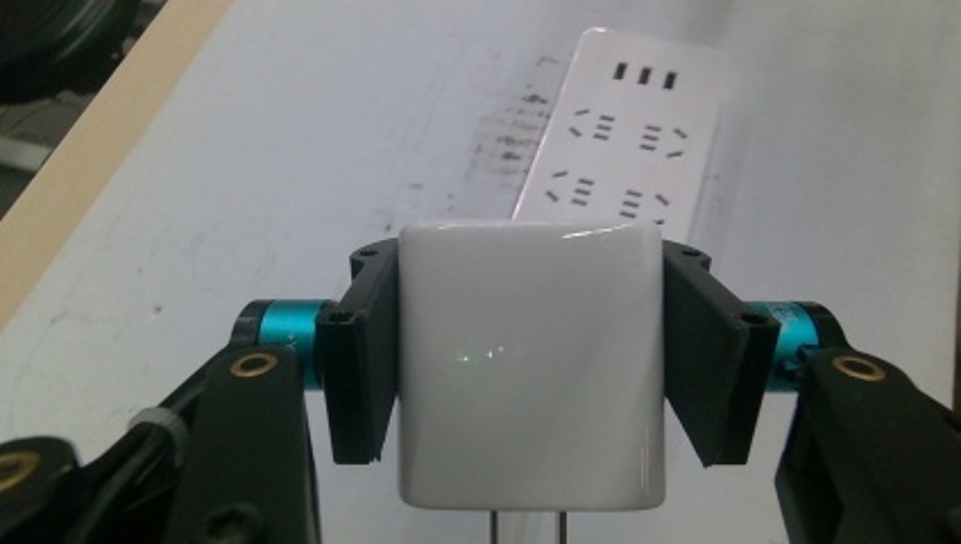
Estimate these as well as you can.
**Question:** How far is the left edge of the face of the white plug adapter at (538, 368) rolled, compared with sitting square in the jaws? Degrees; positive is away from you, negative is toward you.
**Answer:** 3

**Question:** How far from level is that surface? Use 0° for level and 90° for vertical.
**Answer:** 19 deg

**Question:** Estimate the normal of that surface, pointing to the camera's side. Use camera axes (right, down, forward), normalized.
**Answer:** [-0.05, -0.07, -1.00]

